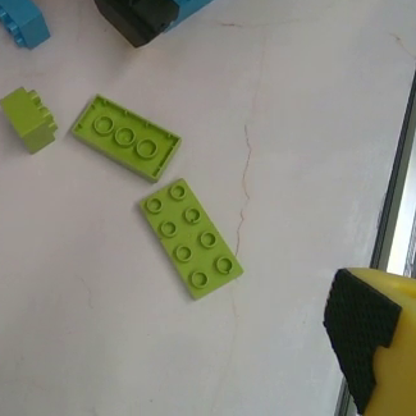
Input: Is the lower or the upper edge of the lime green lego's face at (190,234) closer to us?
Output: lower
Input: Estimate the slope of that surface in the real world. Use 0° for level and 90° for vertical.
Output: 2°
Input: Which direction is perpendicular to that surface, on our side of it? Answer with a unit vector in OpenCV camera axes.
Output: [0.03, -0.23, -0.97]
